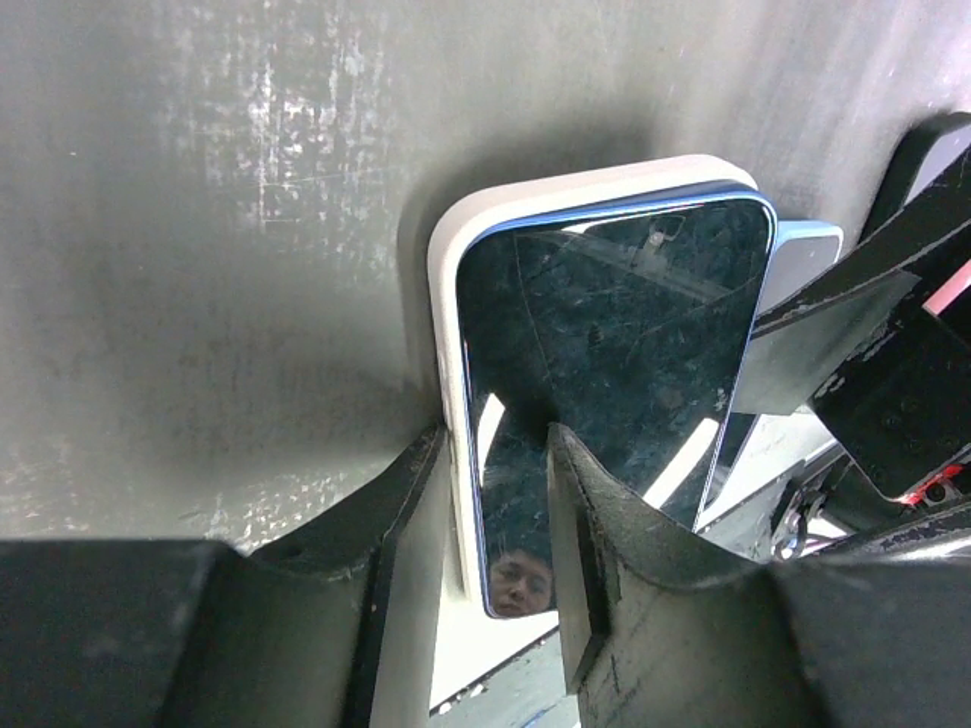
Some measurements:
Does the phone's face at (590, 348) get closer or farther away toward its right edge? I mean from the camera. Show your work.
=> Normal (right, down, forward): x=0.25, y=0.58, z=-0.78
Result: farther away
